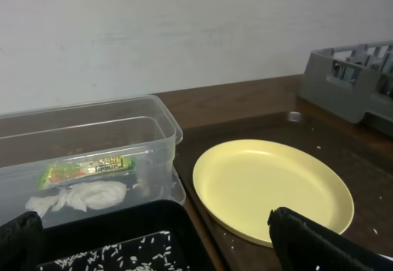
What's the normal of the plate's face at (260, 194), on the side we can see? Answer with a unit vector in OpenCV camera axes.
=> [0.05, -0.83, -0.55]
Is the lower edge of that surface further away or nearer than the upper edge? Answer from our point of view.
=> nearer
